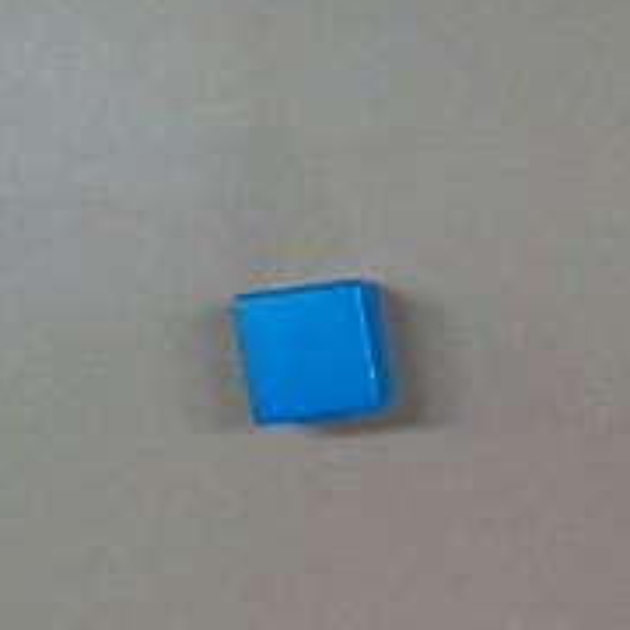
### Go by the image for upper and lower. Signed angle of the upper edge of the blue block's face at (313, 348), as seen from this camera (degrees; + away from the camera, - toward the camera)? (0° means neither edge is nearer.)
-2

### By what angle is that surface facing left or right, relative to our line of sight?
Left by 11°.

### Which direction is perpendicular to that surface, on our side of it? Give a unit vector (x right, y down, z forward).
(-0.19, 0.01, -0.98)

